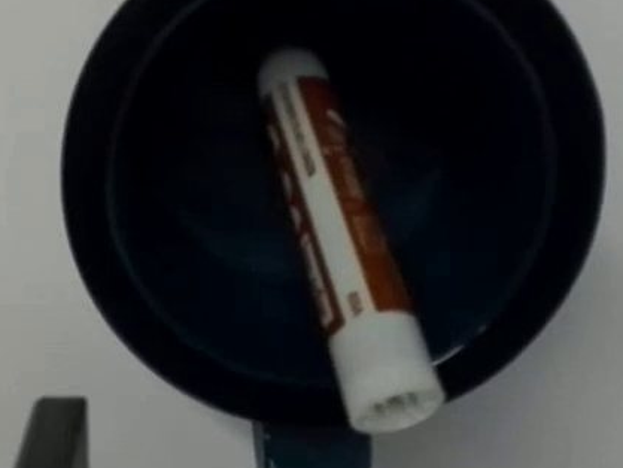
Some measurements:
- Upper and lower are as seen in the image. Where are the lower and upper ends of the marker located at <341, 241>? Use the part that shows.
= <401, 429> and <280, 51>
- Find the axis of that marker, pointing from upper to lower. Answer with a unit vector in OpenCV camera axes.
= (0.24, 0.79, -0.56)
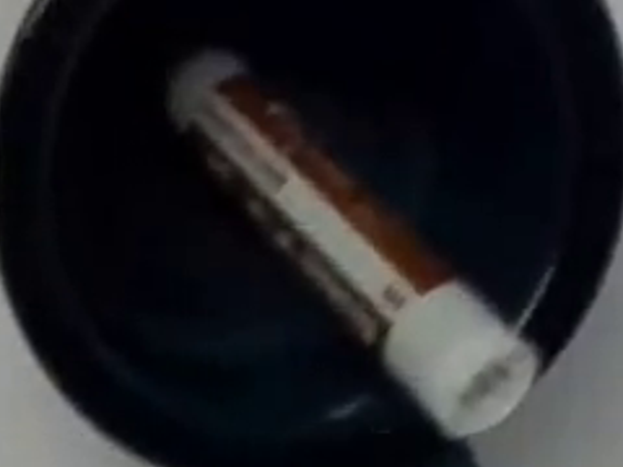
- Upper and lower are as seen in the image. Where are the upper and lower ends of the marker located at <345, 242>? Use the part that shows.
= <179, 66> and <507, 414>
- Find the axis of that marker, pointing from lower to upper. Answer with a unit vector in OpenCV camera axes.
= (-0.55, -0.57, 0.61)
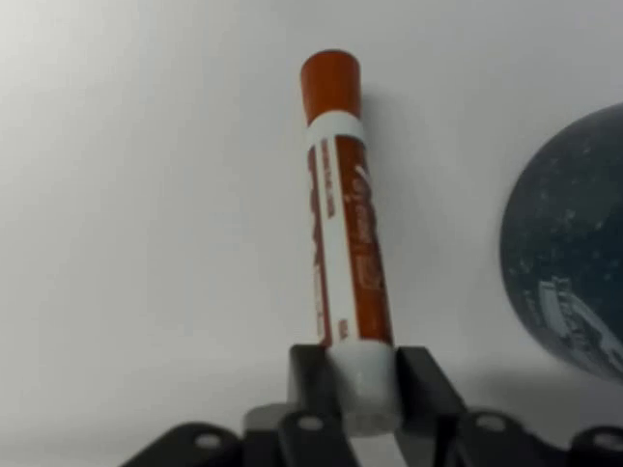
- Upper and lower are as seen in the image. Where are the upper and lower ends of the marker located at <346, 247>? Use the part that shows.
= <319, 52> and <371, 434>
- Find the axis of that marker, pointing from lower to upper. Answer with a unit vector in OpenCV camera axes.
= (-0.09, -0.81, 0.57)
